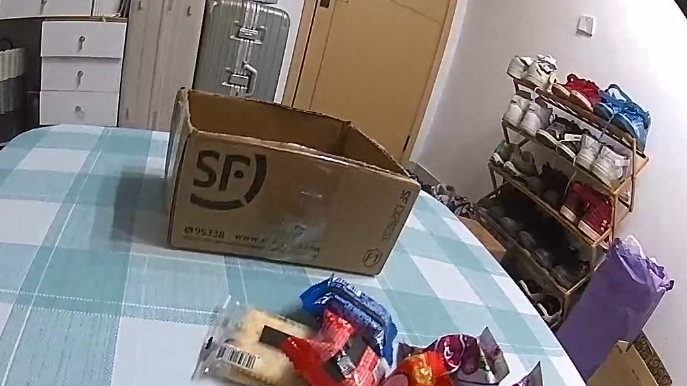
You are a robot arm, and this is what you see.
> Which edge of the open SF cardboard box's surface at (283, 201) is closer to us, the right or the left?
Left.
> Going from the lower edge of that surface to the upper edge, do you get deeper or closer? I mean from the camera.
Closer.
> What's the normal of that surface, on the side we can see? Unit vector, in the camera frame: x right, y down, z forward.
[0.32, 0.44, -0.84]
